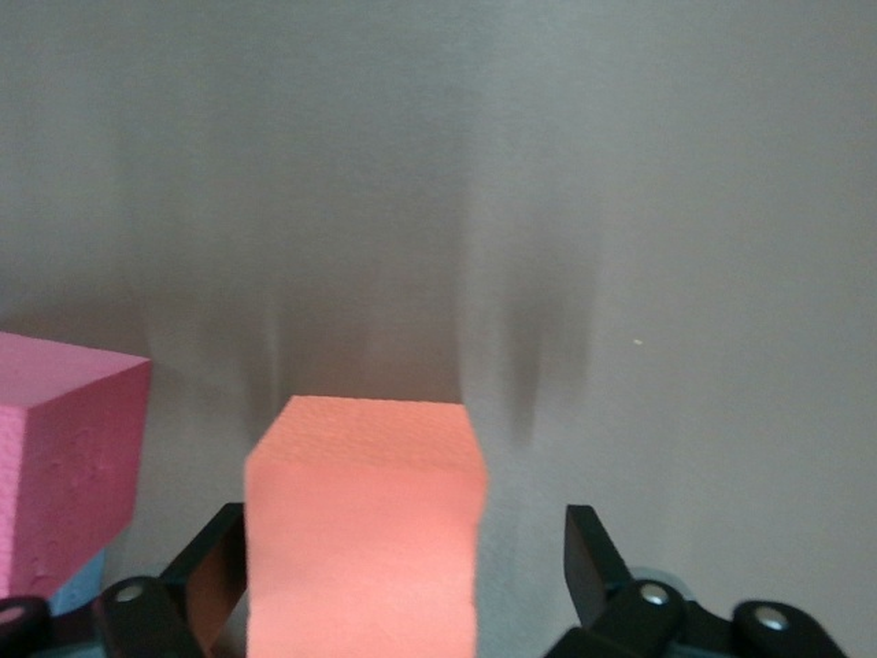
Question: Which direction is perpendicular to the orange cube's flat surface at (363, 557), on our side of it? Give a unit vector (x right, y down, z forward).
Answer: [0.03, 0.11, -0.99]

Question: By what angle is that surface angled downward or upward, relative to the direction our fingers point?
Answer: downward by 2 deg

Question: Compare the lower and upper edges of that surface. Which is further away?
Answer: the lower edge

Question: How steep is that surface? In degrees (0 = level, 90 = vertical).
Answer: 2 deg

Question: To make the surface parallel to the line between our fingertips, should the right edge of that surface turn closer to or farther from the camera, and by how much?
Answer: turn it closer to the camera by 2 deg

